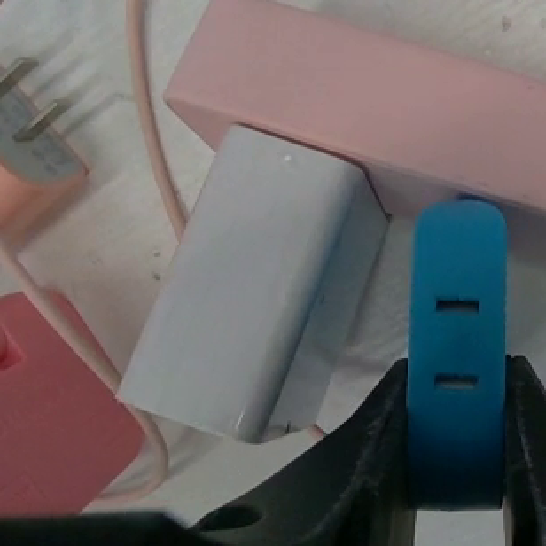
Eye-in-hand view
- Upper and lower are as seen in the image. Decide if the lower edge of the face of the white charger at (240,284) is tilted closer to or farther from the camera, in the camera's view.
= Closer.
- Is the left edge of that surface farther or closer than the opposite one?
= Farther.
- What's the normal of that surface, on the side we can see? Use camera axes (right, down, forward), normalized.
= [-0.25, -0.18, -0.95]
